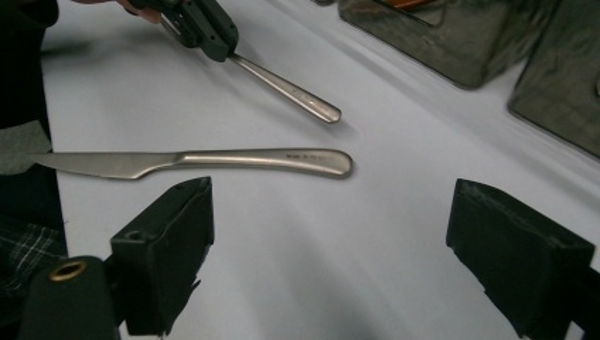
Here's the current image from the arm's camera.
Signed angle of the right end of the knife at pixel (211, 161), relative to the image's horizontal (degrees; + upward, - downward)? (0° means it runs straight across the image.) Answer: 2
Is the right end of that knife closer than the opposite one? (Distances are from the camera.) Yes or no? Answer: Yes.
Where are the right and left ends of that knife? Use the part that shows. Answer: (351, 156) and (30, 167)
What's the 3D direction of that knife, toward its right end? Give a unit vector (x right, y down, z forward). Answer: (0.99, -0.03, -0.16)
